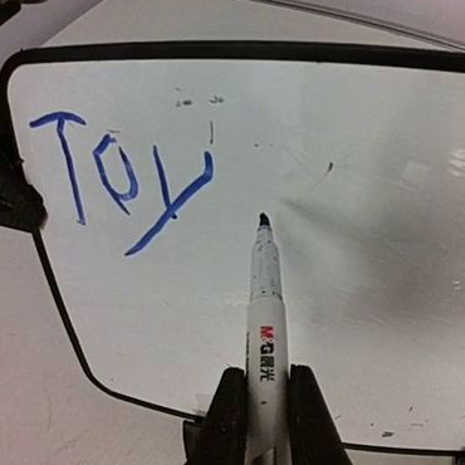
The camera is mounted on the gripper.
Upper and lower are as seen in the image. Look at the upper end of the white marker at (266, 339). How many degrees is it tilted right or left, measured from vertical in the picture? 0°
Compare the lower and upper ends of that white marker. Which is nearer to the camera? lower
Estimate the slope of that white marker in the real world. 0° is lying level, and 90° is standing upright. 18°
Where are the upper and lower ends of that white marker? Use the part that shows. (266, 214) and (267, 464)
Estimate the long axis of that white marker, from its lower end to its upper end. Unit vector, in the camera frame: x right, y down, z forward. [0.06, -0.63, 0.77]
